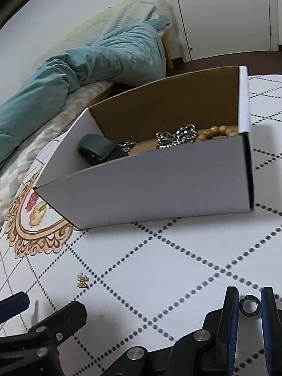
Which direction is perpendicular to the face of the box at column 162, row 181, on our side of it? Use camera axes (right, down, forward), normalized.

x=-0.22, y=0.78, z=-0.59

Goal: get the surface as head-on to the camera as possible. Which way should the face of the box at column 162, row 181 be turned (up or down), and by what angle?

Turn it 50° up

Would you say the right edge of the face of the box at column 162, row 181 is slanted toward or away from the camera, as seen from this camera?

Toward

